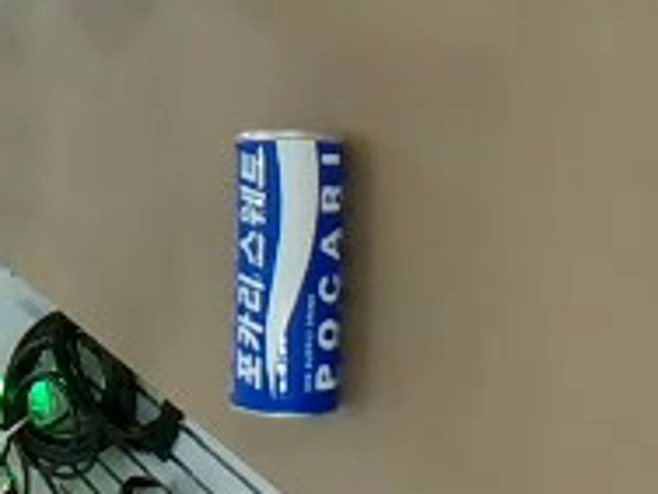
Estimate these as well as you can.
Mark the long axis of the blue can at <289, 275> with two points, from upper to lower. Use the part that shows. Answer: <288, 134> and <287, 415>
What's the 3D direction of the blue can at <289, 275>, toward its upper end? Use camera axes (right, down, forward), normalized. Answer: x=0.00, y=-1.00, z=-0.03
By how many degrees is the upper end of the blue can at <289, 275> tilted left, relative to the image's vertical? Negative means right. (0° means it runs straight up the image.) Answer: 0
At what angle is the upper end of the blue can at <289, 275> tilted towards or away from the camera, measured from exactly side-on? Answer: 3° towards the camera.
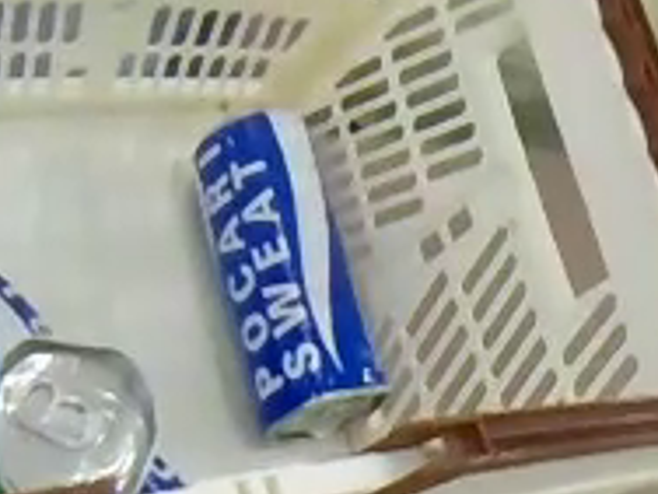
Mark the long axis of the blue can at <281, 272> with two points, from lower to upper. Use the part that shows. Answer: <330, 427> and <238, 117>
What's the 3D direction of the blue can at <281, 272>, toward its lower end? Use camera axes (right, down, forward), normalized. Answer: x=0.30, y=0.88, z=-0.36
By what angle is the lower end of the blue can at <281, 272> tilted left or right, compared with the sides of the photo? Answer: 17° right.
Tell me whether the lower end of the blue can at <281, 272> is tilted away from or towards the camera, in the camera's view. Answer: Towards the camera.
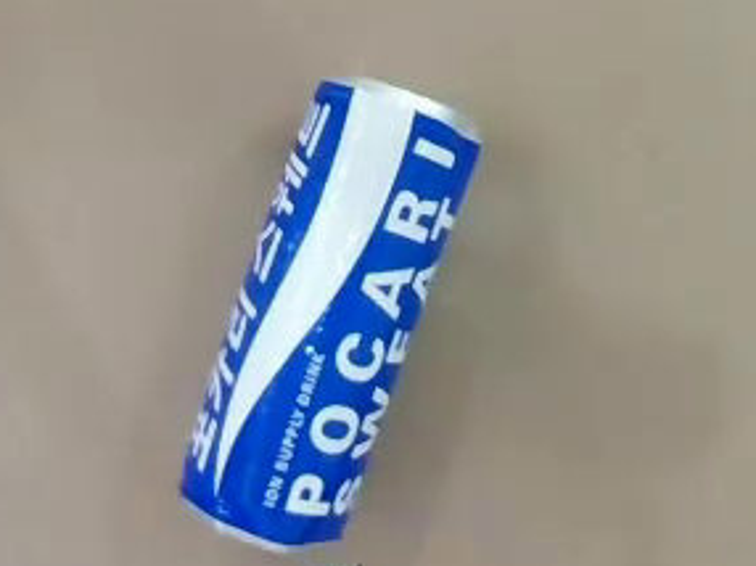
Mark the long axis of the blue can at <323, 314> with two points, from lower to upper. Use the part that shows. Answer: <249, 540> and <405, 91>
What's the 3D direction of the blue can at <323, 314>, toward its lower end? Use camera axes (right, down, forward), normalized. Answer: x=-0.34, y=0.94, z=0.09
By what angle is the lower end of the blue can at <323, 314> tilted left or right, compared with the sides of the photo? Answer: 19° left.
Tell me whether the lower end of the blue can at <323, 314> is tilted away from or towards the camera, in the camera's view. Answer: Away from the camera.
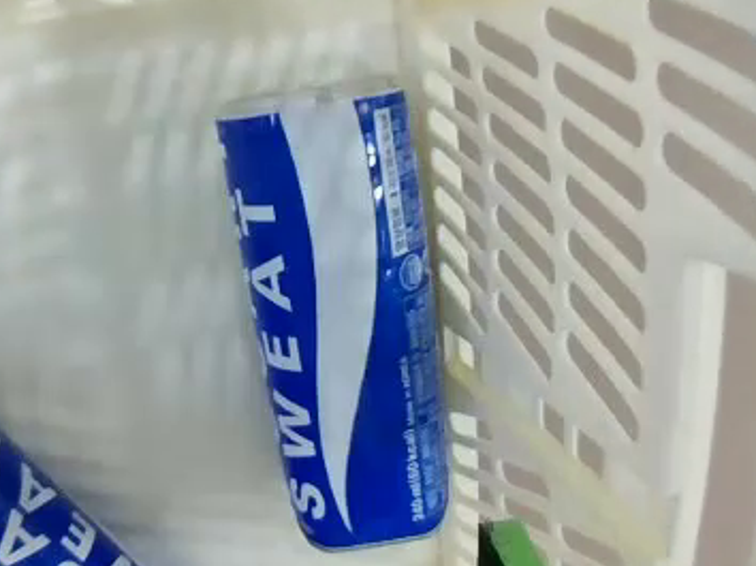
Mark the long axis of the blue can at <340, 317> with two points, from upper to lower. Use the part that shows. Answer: <307, 89> and <367, 545>
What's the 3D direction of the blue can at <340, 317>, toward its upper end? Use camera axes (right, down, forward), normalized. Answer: x=-0.11, y=-0.95, z=-0.28
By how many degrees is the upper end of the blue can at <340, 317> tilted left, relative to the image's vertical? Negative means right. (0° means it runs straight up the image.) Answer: 8
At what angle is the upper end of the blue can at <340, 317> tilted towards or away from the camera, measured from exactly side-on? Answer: 20° towards the camera.
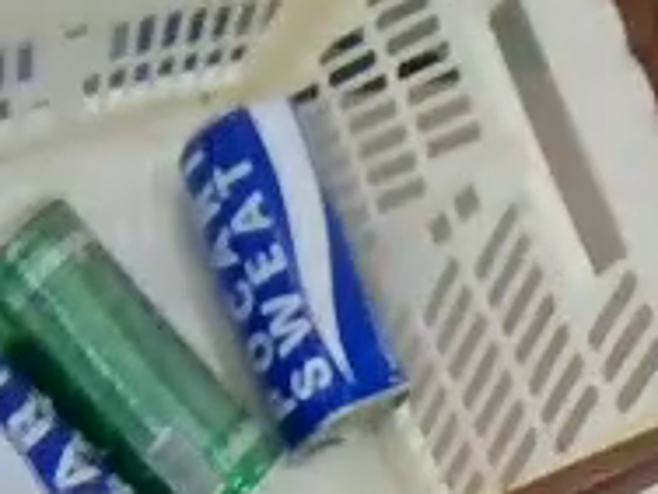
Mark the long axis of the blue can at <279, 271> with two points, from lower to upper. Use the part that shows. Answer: <342, 427> and <224, 114>
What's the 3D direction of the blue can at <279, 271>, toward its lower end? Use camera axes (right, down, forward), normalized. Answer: x=0.39, y=0.87, z=-0.29
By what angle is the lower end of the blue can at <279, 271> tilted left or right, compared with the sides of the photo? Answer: 21° right.
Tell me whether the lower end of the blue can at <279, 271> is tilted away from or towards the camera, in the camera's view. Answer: Towards the camera.
